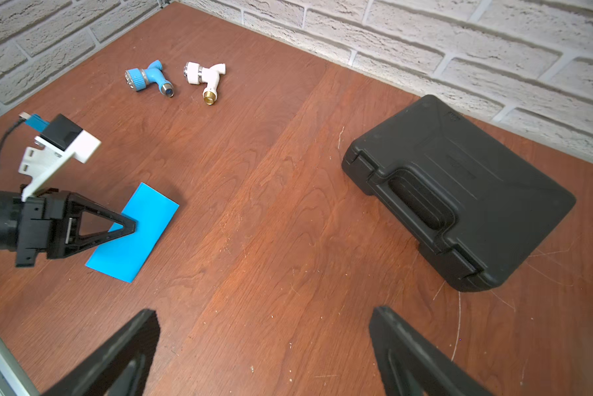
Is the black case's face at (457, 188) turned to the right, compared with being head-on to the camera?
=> Yes
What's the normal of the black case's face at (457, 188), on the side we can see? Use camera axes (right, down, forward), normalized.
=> x=0.11, y=-0.45, z=-0.88
